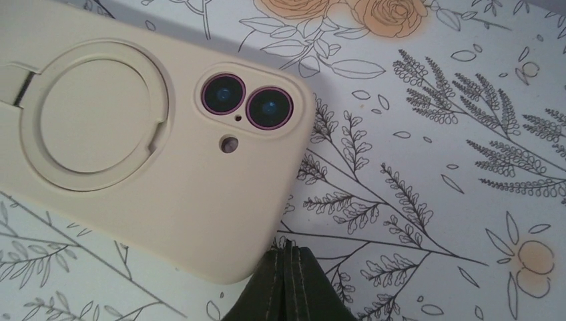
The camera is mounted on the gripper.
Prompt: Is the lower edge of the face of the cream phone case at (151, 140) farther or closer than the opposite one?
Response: closer

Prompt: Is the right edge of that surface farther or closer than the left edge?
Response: closer

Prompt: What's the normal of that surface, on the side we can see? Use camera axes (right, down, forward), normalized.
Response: (-0.08, -0.20, -0.98)

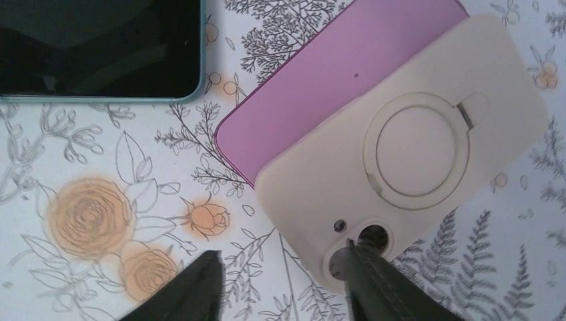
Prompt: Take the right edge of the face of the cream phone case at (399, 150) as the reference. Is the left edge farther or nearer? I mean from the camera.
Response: nearer

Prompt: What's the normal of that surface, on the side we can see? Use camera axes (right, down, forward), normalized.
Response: (0.13, 0.04, -0.99)

